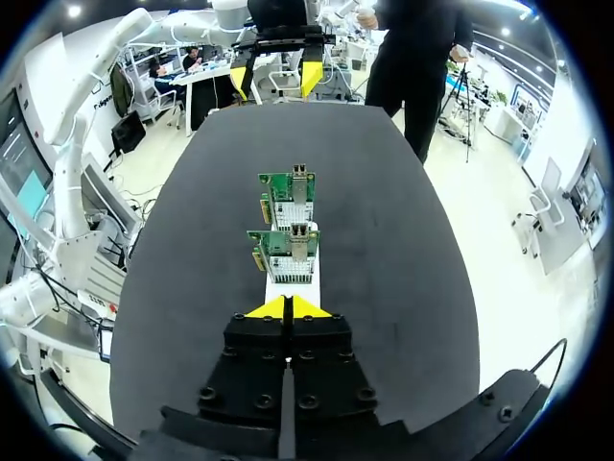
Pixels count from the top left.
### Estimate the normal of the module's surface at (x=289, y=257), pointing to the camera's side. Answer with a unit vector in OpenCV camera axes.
(-0.14, 0.84, -0.52)

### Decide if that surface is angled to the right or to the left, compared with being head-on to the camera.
left

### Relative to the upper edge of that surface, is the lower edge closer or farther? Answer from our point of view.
farther

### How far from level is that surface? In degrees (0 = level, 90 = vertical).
90°

